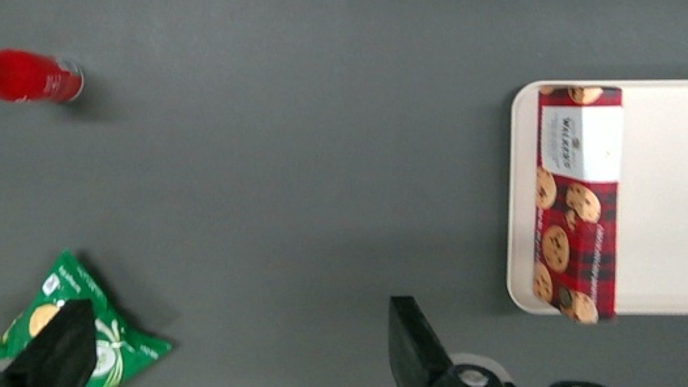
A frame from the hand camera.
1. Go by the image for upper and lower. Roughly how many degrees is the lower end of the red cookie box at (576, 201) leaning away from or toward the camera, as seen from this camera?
away by 15 deg
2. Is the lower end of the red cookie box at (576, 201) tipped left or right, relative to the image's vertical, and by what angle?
left by 3 deg
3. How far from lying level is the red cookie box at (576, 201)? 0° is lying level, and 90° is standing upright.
4 deg
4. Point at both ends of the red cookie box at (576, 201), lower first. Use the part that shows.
(569, 320) and (582, 86)
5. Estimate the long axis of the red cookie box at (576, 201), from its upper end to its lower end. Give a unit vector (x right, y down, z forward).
(0.01, 0.97, 0.25)
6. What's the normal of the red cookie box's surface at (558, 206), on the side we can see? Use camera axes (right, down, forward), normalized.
(-0.99, 0.05, -0.16)
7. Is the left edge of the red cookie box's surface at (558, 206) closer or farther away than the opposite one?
farther away
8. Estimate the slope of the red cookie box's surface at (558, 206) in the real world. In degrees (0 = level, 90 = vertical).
88 deg
